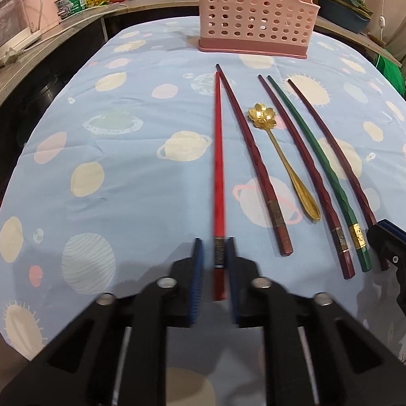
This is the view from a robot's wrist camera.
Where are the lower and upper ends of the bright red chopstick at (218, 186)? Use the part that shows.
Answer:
(219, 300) and (217, 72)
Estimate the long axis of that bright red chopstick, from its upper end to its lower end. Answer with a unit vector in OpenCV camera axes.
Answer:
(-0.03, 0.91, -0.41)
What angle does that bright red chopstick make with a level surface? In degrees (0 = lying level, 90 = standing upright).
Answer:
0 deg
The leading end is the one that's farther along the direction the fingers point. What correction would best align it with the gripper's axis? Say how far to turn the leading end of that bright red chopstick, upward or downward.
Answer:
turn it down by 47 deg
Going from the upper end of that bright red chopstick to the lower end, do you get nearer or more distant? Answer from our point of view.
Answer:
nearer
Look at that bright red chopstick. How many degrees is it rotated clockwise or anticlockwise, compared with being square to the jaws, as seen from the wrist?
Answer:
0 deg
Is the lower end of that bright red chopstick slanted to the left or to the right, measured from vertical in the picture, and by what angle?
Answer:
right by 1 deg
